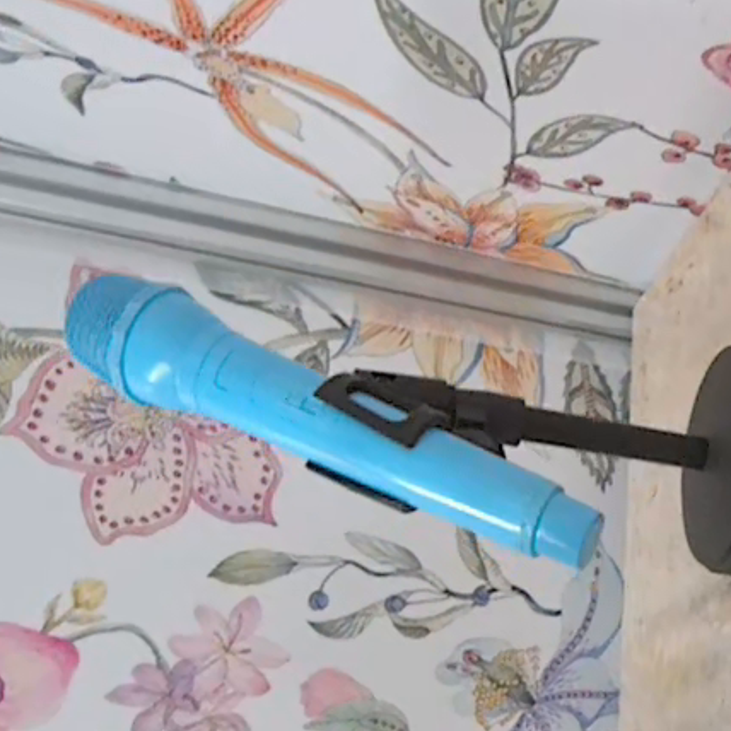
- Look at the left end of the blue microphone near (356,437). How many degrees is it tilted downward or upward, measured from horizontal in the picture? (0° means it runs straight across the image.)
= 25 deg up
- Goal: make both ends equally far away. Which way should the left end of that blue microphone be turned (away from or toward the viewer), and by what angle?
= Turn it 25 deg toward the viewer
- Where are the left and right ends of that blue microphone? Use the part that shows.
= (69,306) and (595,546)
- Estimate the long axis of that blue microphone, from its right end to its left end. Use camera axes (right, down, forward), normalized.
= [-0.84, -0.34, 0.42]
